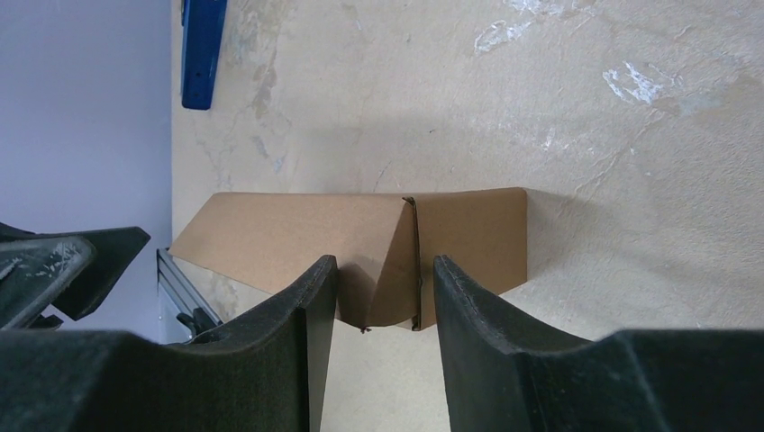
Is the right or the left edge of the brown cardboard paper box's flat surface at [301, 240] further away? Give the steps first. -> Normal (right, down, forward): [-0.62, -0.40, -0.67]
Result: The left edge
